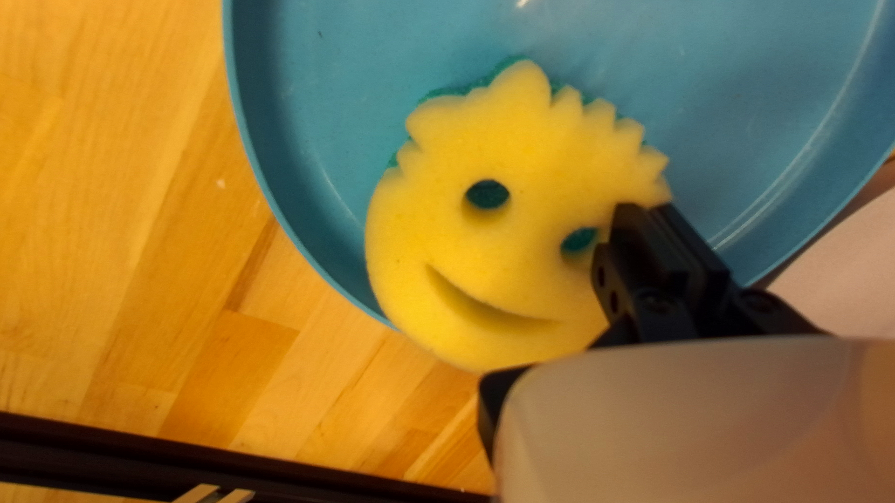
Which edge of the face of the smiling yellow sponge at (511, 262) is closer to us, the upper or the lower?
Upper.
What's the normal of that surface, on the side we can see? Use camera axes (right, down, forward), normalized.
(0.02, 0.41, -0.91)
